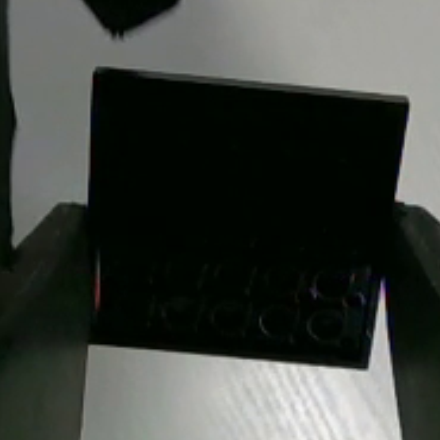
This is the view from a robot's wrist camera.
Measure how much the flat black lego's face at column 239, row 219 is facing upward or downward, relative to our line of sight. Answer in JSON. {"direction": "down", "degrees": 24}
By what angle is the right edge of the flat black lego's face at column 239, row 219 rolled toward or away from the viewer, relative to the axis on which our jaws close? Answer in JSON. {"direction": "toward", "degrees": 1}
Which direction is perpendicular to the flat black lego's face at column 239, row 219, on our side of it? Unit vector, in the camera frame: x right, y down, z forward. (-0.04, 0.40, -0.91)
